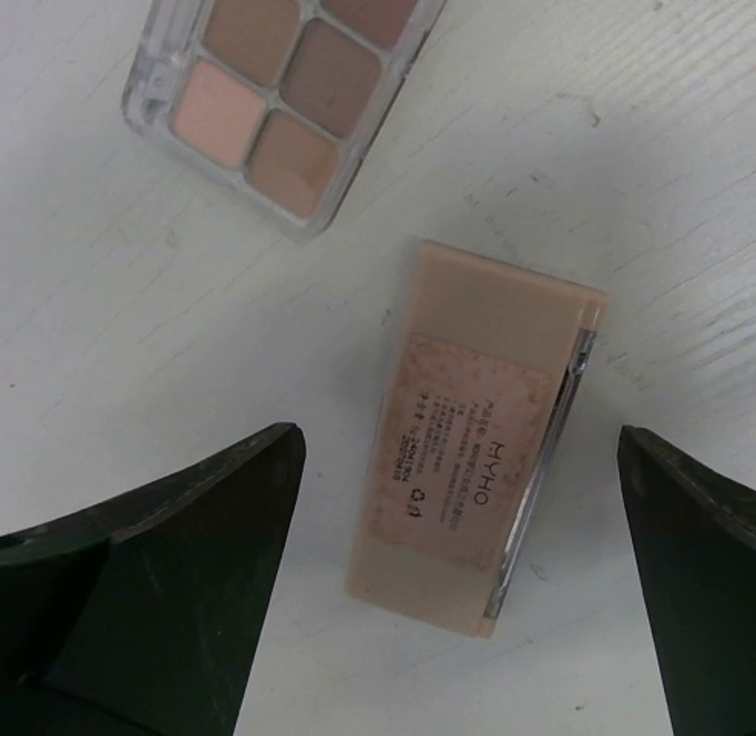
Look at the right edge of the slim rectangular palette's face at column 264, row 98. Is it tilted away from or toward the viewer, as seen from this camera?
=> Toward the viewer.
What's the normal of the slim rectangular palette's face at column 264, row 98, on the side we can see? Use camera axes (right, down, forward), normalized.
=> [-0.33, 0.31, -0.89]
